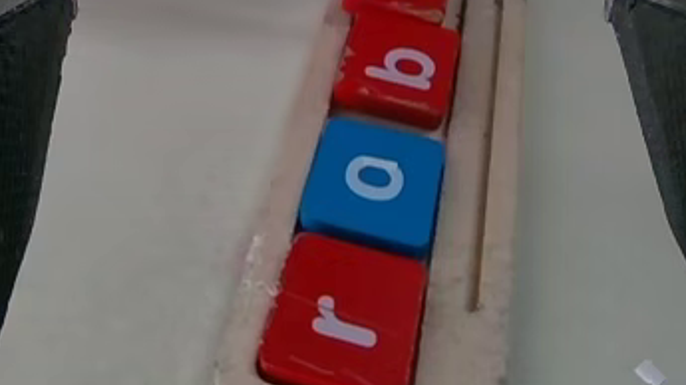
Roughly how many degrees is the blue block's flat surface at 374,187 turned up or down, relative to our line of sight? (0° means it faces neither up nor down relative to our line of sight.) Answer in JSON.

{"direction": "up", "degrees": 33}

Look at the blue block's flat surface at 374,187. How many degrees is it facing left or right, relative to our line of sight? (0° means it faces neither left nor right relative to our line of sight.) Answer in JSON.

{"direction": "right", "degrees": 5}

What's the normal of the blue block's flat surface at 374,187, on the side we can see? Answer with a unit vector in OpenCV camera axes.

[0.04, -0.54, -0.84]

